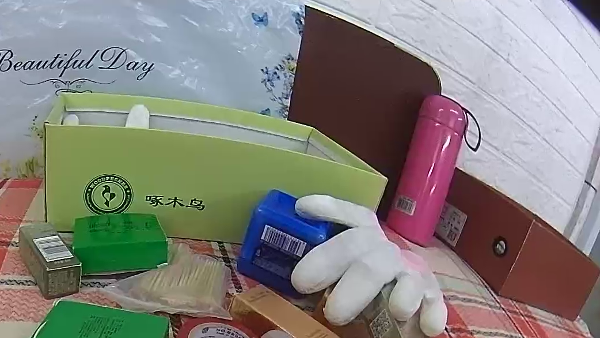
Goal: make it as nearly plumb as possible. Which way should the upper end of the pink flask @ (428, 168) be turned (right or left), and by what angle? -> Turn it right by 4 degrees
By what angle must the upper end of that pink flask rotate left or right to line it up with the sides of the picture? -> Turn it left by 15 degrees
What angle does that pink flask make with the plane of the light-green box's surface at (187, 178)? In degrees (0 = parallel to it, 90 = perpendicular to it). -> 14 degrees
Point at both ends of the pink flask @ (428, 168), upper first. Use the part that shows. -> (445, 97) and (406, 239)
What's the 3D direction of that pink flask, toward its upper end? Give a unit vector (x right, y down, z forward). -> (0.29, -0.96, 0.02)
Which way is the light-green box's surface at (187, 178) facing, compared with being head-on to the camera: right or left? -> Right
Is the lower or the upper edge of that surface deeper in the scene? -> Lower
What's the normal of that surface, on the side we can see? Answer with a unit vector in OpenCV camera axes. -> (0.38, 0.36, -0.86)
